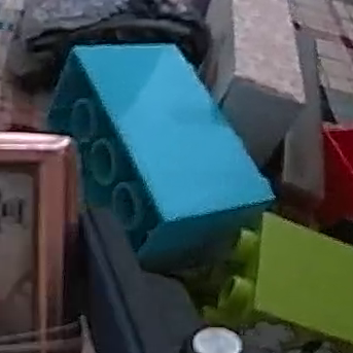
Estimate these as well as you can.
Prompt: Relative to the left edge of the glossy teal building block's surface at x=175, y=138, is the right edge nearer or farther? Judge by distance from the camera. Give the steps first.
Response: Normal (right, down, forward): (0.41, -0.61, -0.68)
Result: farther

